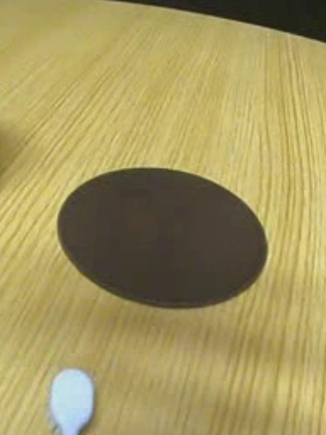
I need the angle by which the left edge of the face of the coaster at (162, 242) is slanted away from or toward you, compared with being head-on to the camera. 13 degrees toward
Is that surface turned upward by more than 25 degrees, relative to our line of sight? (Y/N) Y
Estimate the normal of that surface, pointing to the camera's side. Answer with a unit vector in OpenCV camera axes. [0.15, -0.74, -0.65]
